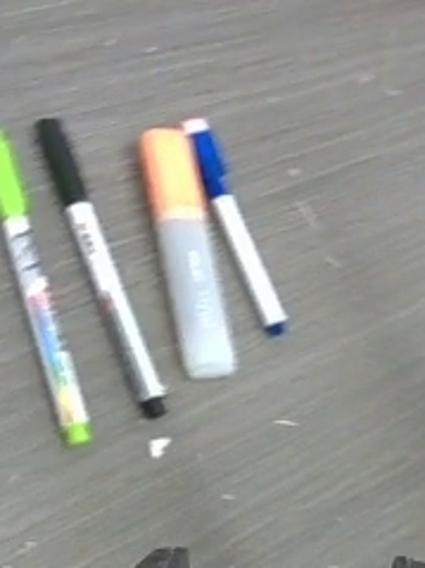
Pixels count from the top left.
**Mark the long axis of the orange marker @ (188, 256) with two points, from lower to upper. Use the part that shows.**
(211, 379) and (163, 127)

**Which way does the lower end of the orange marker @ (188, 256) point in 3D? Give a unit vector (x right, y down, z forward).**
[0.17, 0.93, -0.33]

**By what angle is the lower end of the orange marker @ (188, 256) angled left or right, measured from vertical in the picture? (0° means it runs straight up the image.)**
Right by 11°.

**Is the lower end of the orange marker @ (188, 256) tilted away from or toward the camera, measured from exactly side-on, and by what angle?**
Toward by 21°.

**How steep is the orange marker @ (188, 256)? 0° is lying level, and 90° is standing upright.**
3°.

